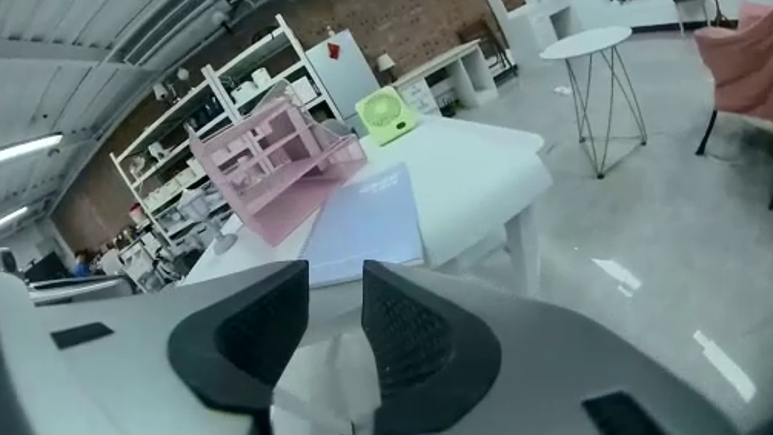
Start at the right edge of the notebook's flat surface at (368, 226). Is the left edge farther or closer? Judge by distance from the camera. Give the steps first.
Normal (right, down, forward): (-0.41, -0.73, -0.54)
Result: Farther.
